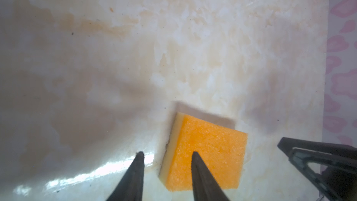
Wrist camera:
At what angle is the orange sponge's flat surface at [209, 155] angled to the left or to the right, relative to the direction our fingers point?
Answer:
29° right
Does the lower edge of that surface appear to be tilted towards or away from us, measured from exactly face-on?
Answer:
away
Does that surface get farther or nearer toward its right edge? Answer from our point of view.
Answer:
farther
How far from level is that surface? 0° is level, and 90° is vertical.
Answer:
1°
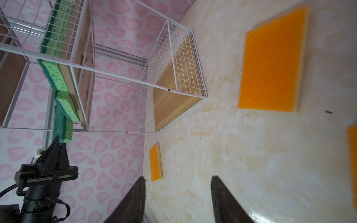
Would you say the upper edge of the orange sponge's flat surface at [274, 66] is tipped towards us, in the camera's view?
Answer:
nope
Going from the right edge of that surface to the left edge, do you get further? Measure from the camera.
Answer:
yep
